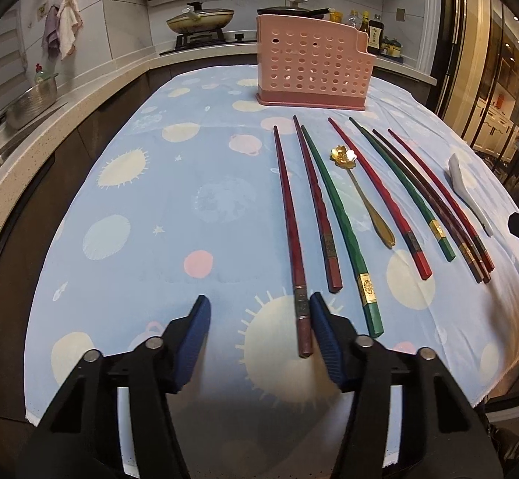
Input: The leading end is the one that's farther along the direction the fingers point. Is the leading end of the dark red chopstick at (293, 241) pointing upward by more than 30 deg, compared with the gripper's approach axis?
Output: yes
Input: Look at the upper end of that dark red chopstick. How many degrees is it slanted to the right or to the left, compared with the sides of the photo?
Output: 8 deg to the left
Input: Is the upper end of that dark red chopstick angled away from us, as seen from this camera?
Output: yes
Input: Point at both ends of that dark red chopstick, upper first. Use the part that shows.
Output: (274, 126) and (306, 357)
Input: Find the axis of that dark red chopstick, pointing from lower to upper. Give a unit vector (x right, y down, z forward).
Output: x=-0.03, y=-0.82, z=0.58
